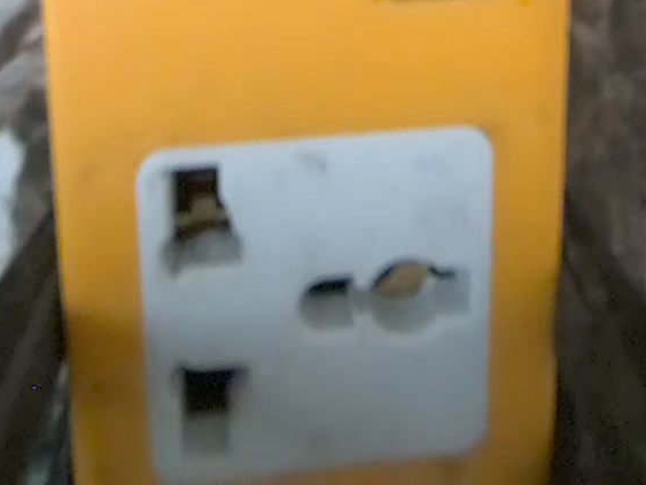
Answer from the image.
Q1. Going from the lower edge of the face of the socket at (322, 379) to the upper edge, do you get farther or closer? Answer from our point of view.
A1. Closer.

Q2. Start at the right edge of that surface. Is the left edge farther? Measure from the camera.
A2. No.

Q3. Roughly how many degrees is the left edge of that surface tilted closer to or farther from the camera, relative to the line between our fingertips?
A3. Closer by 5°.

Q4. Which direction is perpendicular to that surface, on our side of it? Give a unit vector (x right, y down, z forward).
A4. [0.11, 0.58, -0.81]

